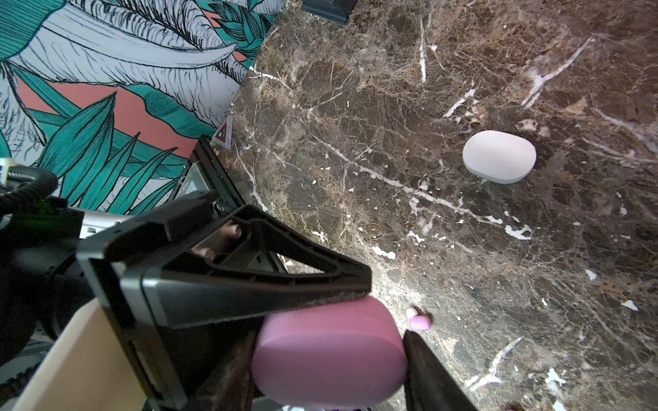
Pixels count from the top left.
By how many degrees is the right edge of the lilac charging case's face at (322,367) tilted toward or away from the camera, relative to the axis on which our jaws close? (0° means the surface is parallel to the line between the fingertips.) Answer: 1° toward
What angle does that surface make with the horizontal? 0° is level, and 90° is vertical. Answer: 38°
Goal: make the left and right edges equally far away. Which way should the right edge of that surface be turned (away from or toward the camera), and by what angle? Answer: Turn it 2° away from the camera
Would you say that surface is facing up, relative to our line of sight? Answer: No
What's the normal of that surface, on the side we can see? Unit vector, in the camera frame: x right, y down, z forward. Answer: (0.00, 0.20, -0.98)
